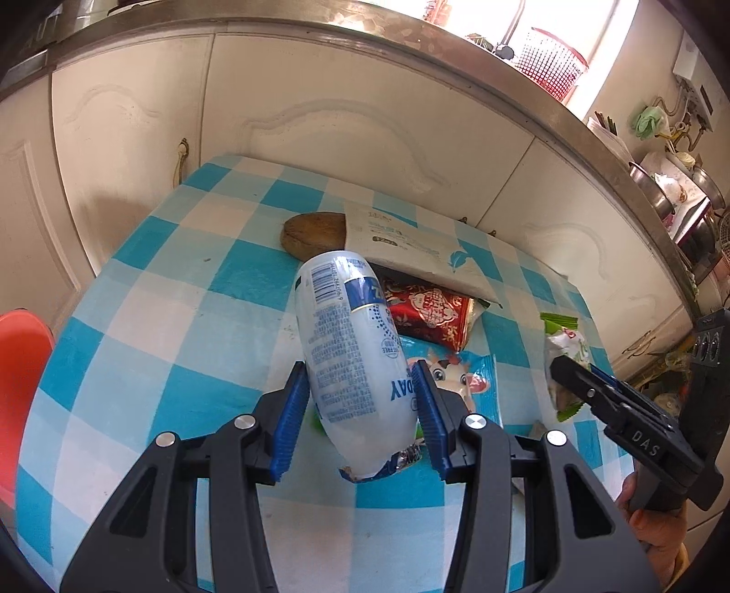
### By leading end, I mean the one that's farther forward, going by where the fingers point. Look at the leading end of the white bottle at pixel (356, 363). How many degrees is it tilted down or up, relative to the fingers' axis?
up by 50°

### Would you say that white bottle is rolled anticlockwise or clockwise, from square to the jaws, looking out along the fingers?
anticlockwise

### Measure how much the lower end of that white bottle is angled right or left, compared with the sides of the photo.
right by 16°

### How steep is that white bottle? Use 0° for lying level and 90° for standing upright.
10°

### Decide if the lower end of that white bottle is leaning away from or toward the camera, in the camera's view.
toward

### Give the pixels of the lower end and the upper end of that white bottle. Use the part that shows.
(387, 472) and (326, 253)

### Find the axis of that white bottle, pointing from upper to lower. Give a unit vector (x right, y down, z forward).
(0.27, 0.88, -0.40)

